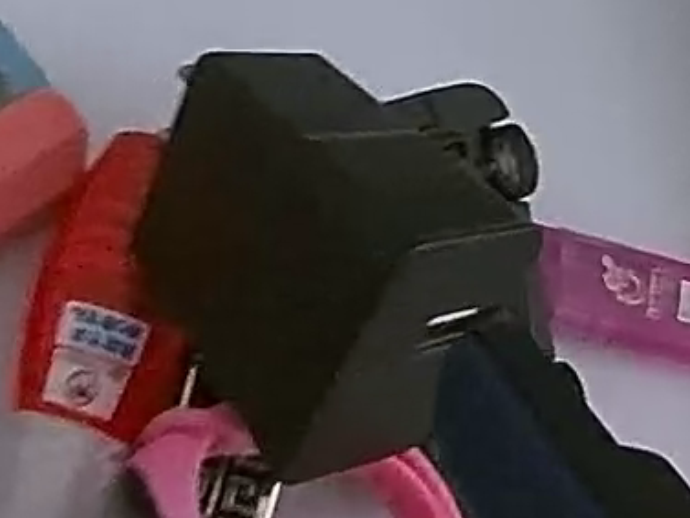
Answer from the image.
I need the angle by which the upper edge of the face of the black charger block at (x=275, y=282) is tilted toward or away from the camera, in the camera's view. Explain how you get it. Normal (right, down, forward): (-0.74, 0.08, -0.67)
Result: 8° toward the camera
